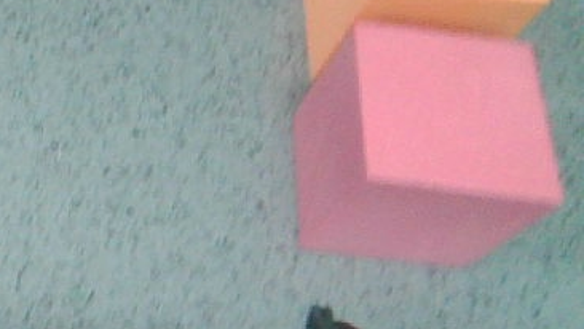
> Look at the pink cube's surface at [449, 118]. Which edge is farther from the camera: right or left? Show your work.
Normal (right, down, forward): (0.31, -0.46, -0.83)
Result: The right edge.
